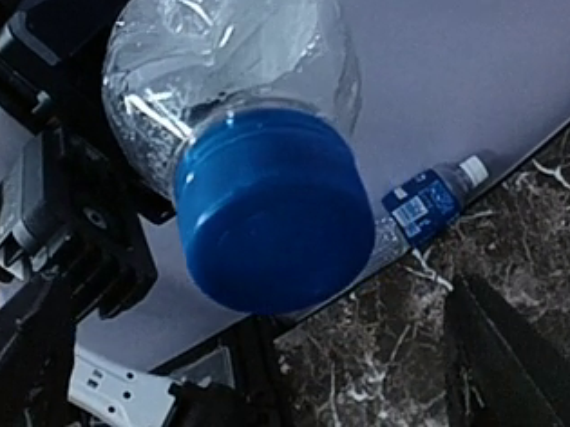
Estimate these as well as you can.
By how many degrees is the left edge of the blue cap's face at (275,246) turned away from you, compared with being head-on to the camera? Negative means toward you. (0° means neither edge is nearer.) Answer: -8
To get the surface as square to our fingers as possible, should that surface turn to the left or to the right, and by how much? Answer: Turn it 5° left
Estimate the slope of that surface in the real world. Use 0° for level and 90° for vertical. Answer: 88°
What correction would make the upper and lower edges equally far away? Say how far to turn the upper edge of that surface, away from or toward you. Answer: Turn it 40° away from me
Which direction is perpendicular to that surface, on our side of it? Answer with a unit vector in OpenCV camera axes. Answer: (0.12, 0.59, -0.80)
